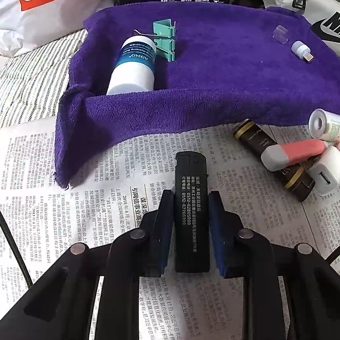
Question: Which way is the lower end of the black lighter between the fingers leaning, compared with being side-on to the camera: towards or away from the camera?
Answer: towards

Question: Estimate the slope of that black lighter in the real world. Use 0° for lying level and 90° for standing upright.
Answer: 2°

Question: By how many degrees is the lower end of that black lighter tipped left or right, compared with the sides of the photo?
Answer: right by 1°

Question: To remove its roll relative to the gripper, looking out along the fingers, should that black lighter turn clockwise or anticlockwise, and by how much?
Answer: turn it clockwise by 1°

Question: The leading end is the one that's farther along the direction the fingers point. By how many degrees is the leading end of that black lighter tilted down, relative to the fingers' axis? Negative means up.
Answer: -46

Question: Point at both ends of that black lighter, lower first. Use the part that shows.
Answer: (193, 273) and (191, 150)

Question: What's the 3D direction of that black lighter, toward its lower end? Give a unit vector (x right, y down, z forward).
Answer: [-0.03, 0.93, -0.38]

